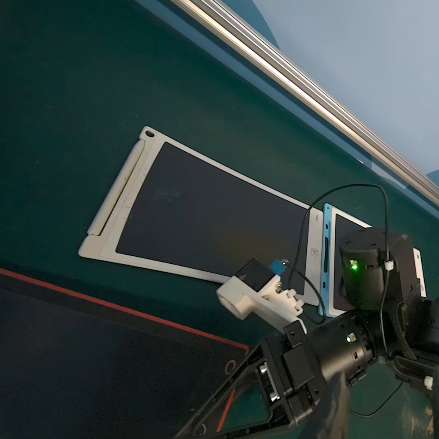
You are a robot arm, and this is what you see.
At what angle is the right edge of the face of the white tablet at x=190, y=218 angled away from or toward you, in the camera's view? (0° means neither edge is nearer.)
Away by 17 degrees

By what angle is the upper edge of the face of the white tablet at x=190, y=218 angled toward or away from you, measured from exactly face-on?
Away by 24 degrees

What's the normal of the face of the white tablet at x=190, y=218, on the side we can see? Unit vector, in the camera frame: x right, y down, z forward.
(0.33, -0.39, -0.86)

